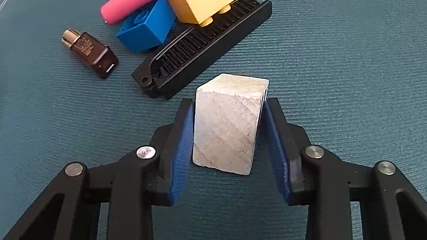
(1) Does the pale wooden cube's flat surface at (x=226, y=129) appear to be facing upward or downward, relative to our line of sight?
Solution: down
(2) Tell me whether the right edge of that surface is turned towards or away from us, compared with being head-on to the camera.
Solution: towards
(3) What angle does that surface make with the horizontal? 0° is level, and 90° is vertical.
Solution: 34°
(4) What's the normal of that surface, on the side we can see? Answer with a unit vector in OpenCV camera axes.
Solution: (-0.21, 0.21, -0.95)
